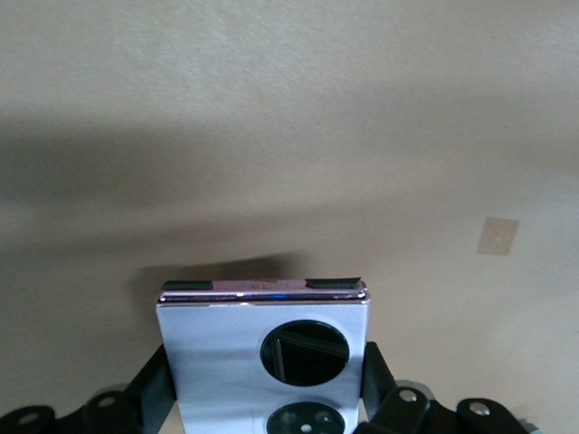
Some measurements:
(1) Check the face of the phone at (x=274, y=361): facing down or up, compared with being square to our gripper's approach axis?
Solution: down
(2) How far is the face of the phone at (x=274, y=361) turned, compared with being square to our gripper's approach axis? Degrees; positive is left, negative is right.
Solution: 1
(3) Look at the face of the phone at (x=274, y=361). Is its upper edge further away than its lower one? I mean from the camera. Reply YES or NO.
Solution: NO
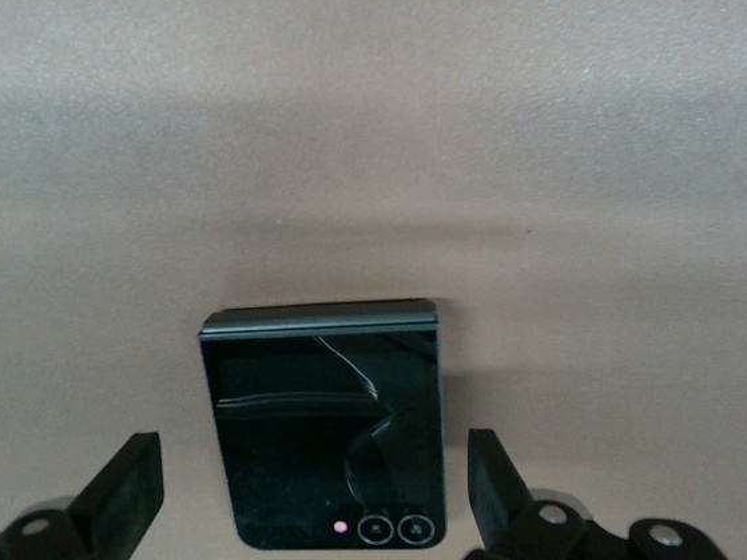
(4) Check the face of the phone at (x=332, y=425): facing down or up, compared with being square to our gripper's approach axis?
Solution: down
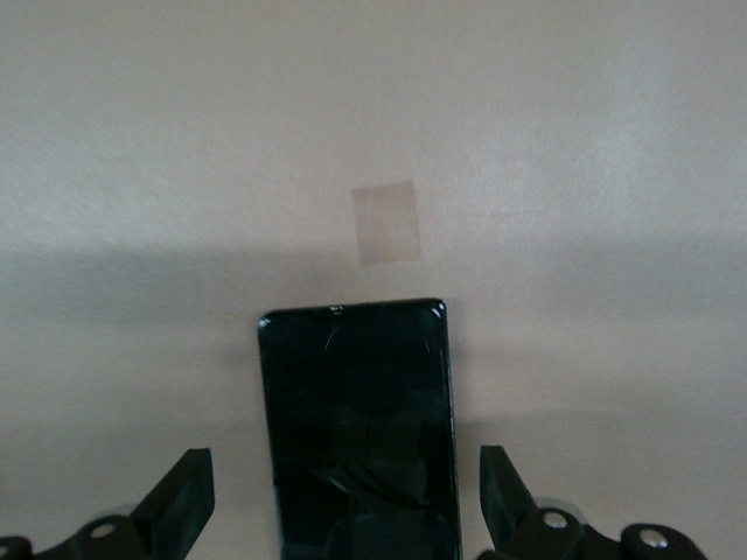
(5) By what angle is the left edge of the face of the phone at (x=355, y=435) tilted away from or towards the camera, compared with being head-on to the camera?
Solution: away from the camera by 5°
